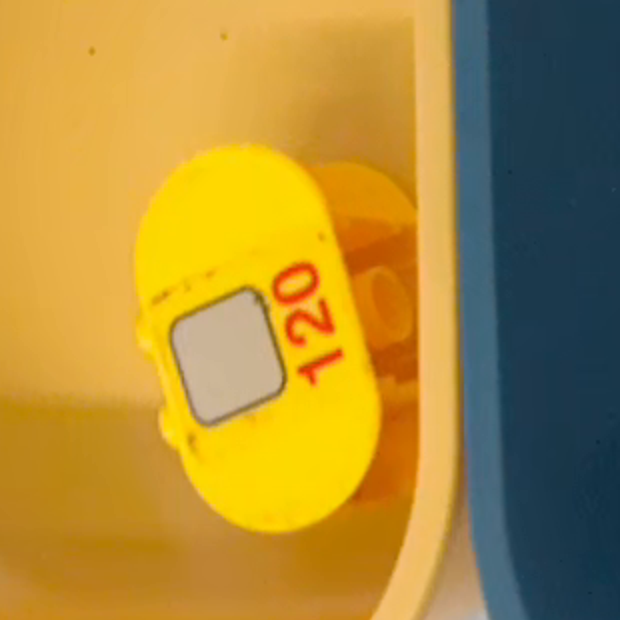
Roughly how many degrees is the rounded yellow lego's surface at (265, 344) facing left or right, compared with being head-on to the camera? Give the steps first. Normal (right, down, forward): (-0.56, -0.02, -0.83)
Result: 35° left
